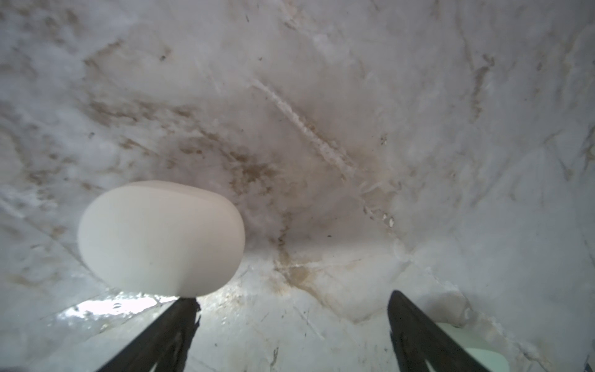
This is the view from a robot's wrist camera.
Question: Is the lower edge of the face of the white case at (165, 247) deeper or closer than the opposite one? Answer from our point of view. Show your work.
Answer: Normal (right, down, forward): [0.21, 0.17, -0.96]
Result: deeper

